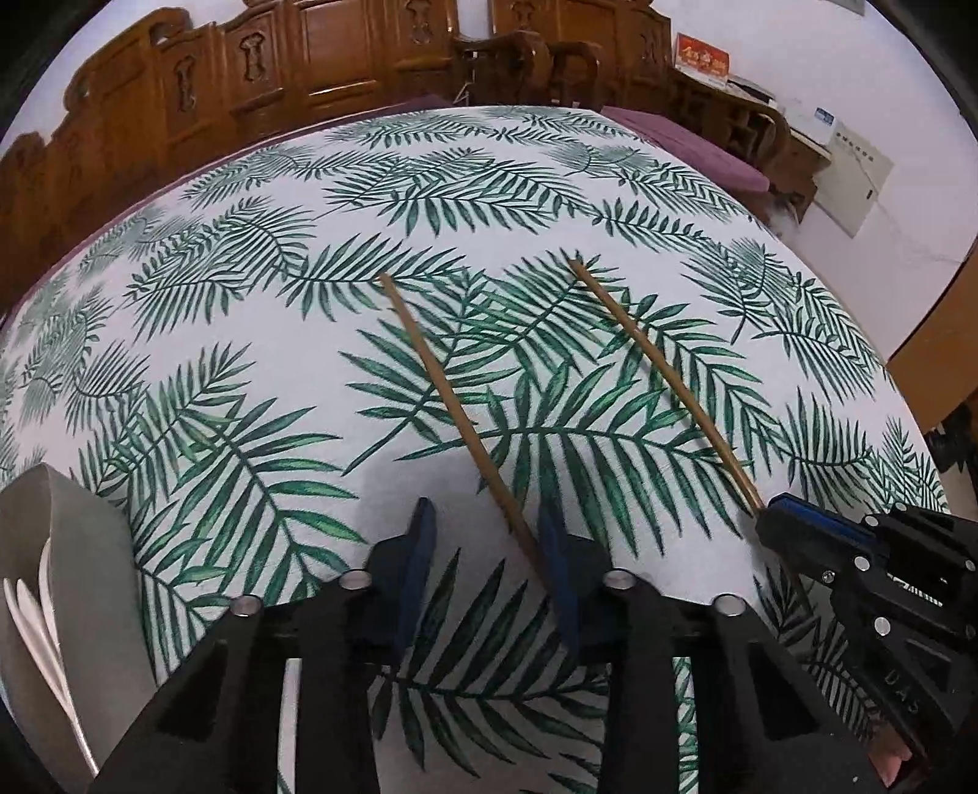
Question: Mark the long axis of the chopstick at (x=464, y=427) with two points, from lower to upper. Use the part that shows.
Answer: (x=549, y=579) and (x=383, y=273)

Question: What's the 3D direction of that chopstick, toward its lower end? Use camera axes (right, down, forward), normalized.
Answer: (0.46, 0.76, -0.47)

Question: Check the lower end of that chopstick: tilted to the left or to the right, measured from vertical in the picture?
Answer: To the right

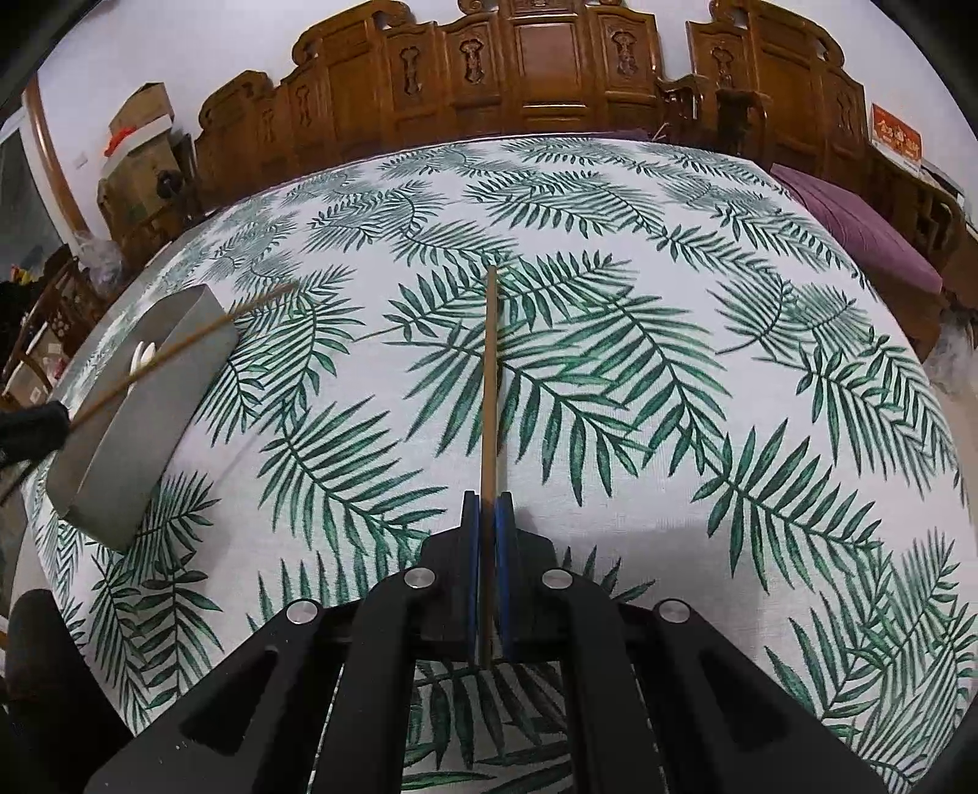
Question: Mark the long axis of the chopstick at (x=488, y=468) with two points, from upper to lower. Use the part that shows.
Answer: (x=491, y=265) and (x=485, y=668)

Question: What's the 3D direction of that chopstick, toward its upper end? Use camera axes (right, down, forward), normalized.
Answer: (0.01, -0.76, 0.65)

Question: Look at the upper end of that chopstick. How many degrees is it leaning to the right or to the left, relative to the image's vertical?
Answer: To the right by 1 degree

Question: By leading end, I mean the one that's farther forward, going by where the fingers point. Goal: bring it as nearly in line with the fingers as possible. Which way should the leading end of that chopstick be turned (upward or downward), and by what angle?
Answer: Turn it downward by 37 degrees

